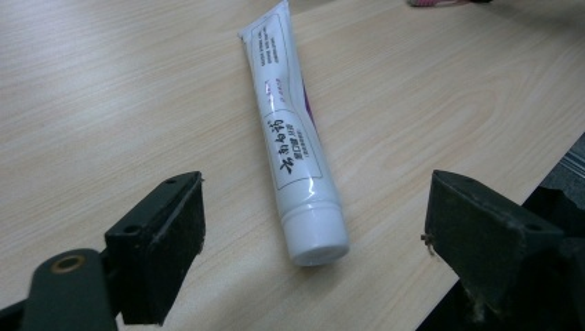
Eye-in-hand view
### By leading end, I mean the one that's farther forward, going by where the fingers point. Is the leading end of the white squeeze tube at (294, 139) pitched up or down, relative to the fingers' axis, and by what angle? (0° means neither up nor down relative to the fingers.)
37° up

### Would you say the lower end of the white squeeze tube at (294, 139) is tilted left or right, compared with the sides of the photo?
right

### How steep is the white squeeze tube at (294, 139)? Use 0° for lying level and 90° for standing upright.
1°

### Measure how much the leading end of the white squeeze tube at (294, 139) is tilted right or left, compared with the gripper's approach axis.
13° left

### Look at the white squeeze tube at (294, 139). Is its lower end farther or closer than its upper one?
closer

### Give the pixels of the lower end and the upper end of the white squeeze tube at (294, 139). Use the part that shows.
(324, 263) and (262, 7)

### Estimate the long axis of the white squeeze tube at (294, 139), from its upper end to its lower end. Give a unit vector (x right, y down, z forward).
x=0.18, y=0.80, z=-0.57

